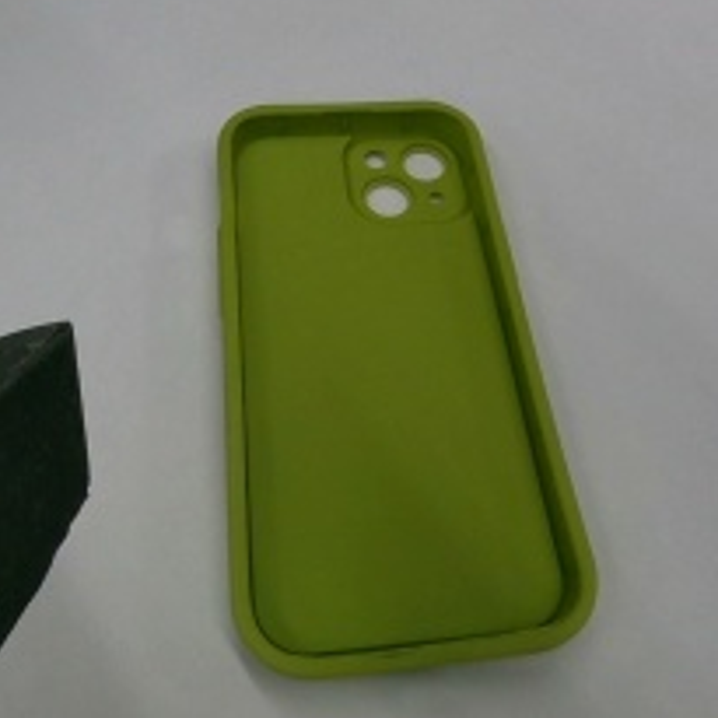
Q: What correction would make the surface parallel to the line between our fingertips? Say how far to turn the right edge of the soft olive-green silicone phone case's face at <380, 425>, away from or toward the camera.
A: Turn it 3 degrees toward the camera.
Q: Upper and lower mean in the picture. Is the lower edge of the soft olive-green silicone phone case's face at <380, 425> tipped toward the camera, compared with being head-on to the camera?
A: Yes.
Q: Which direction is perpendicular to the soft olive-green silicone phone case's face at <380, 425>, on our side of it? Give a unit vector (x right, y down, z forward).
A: (0.08, -0.47, -0.88)
